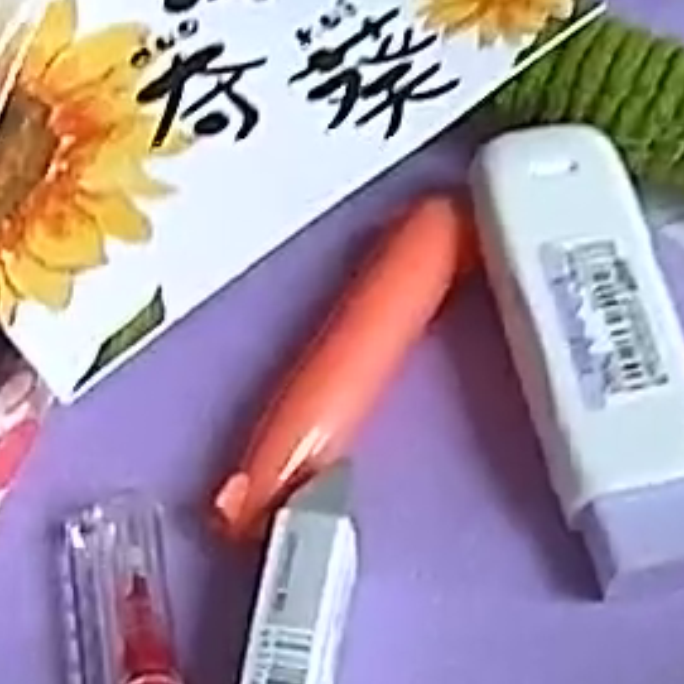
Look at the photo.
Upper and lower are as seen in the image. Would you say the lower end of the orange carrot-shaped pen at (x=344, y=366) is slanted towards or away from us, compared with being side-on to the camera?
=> Towards us
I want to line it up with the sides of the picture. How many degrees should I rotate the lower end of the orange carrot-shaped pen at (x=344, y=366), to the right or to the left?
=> Turn it 36° to the right
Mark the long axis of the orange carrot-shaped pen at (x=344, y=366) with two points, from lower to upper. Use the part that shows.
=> (x=223, y=537) and (x=469, y=197)
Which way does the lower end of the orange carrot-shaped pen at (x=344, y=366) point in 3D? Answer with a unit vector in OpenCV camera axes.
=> (-0.53, 0.71, -0.46)
